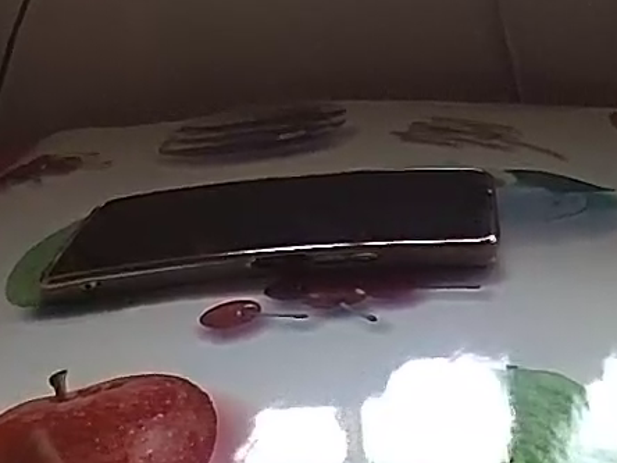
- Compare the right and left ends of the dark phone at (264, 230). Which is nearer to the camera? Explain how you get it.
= Ends: right (499, 217); left (32, 268)
Axis, left to right (right, down, forward): [0.99, -0.06, -0.12]
Result: The right end
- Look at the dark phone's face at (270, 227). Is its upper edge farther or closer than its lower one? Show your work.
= Normal (right, down, forward): [-0.12, -0.89, -0.43]
Result: Farther
